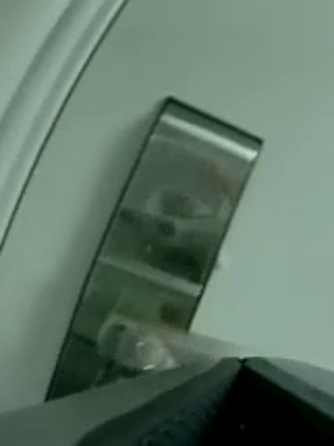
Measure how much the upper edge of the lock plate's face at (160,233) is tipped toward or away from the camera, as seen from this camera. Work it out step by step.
Normal (right, down, forward): [0.08, 0.03, -1.00]
Result: toward by 4 deg

